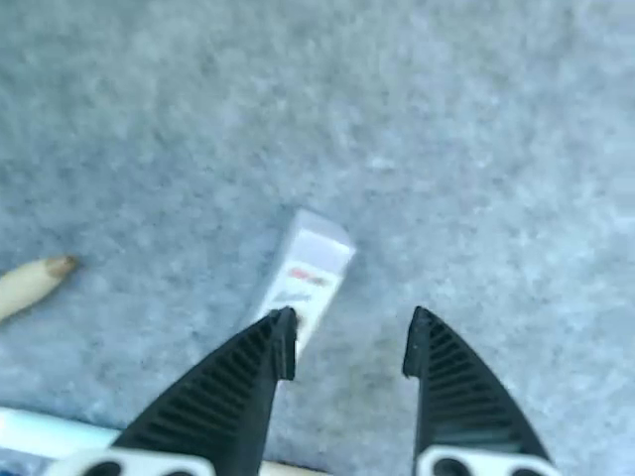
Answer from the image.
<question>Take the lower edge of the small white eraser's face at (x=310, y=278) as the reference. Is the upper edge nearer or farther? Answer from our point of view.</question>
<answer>nearer</answer>
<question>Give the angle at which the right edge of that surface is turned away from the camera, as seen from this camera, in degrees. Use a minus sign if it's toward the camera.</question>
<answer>-3</answer>
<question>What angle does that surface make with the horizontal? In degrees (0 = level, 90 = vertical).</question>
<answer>5 degrees</answer>
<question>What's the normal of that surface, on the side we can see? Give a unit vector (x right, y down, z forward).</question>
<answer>(-0.03, 0.47, -0.88)</answer>
